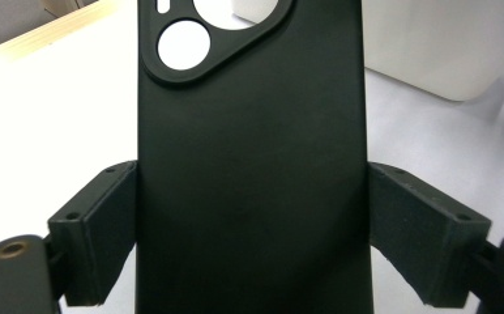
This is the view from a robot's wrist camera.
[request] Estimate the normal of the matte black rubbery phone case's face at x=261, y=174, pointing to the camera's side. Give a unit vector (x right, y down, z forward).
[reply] x=0.01, y=-0.01, z=-1.00
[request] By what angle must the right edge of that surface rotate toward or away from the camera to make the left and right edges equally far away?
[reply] turn it toward the camera by 3 deg
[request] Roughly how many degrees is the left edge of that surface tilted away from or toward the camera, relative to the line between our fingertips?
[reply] away from the camera by 4 deg
